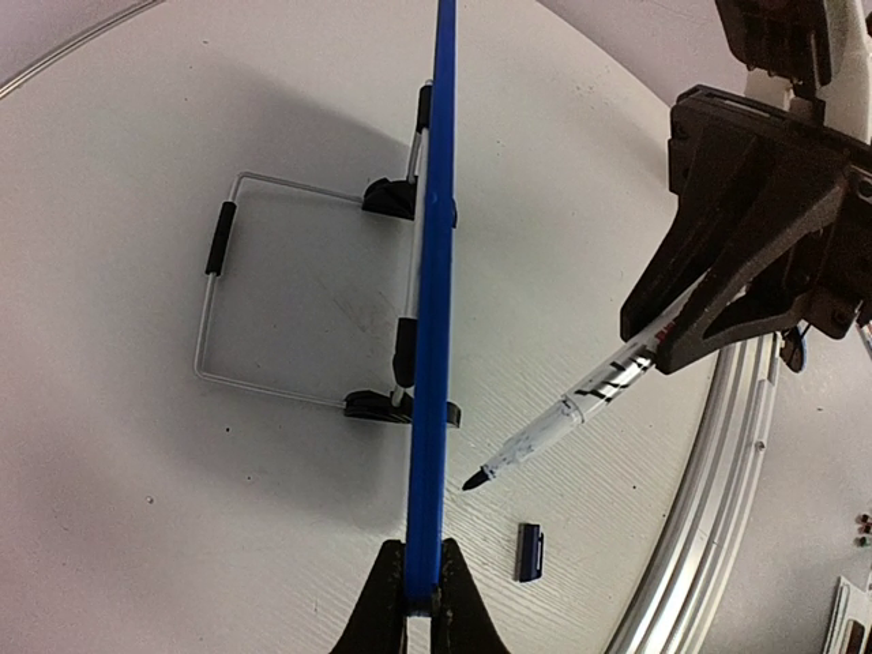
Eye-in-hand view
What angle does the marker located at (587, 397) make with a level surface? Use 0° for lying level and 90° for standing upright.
21 degrees

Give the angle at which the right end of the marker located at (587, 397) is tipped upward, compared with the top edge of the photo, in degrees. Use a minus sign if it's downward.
40

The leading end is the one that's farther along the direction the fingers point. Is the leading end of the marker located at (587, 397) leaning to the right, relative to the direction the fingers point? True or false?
true

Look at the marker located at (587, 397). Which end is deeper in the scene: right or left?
right

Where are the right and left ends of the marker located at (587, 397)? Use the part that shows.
(702, 293) and (465, 491)

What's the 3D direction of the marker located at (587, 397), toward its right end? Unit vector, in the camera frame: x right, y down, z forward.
[0.81, -0.58, 0.12]

